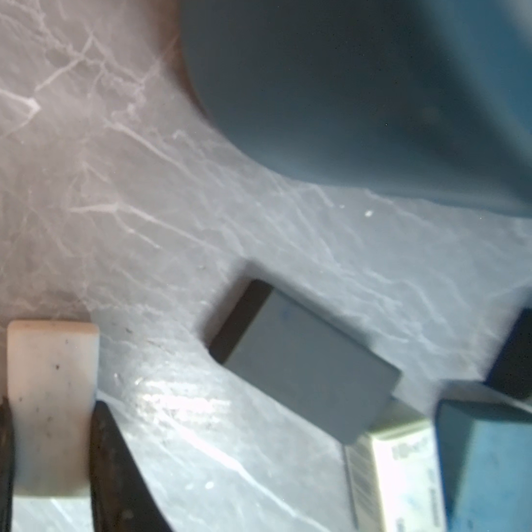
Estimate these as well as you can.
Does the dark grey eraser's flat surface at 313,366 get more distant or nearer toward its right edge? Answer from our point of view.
more distant

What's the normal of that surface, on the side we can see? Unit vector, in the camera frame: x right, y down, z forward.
[0.53, 0.20, -0.82]

